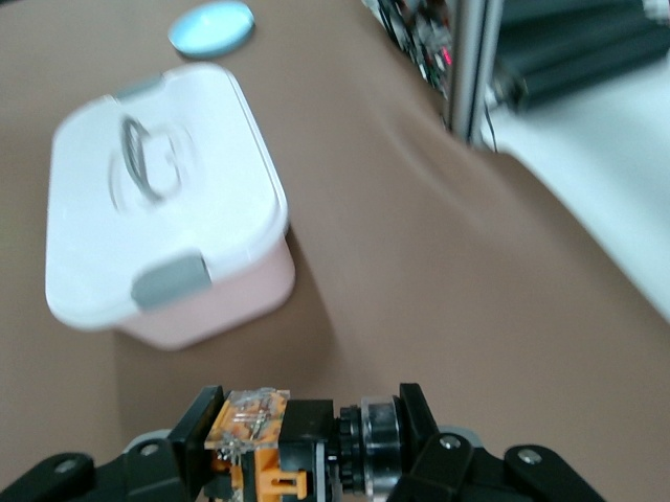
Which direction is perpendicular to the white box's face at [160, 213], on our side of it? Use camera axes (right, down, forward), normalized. [-0.17, -0.54, -0.83]
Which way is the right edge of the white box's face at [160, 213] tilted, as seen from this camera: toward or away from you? toward
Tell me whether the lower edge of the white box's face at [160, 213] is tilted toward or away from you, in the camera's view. toward
